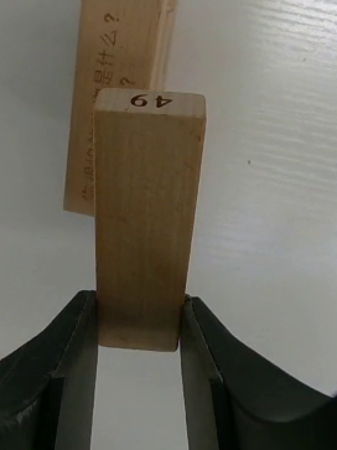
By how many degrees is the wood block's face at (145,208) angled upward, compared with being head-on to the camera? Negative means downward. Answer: -32
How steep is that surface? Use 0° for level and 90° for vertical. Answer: 8°
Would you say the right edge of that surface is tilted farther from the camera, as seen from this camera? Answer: no
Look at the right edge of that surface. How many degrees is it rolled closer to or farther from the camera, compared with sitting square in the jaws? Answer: 8° closer
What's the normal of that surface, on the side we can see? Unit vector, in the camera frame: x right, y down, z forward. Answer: [-0.10, 0.55, -0.83]
